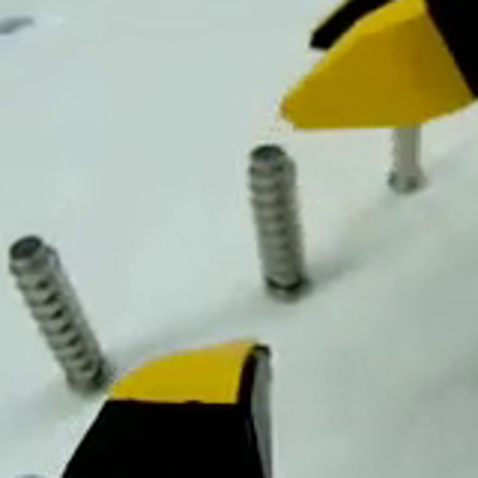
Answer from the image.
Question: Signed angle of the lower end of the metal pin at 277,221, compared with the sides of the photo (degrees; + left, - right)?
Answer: -7

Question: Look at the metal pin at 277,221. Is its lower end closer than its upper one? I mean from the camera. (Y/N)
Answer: N

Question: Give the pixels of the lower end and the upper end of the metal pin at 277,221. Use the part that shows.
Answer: 288,297 and 268,144

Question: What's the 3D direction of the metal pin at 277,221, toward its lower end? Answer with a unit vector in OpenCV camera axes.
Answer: (0.12, 0.75, 0.65)

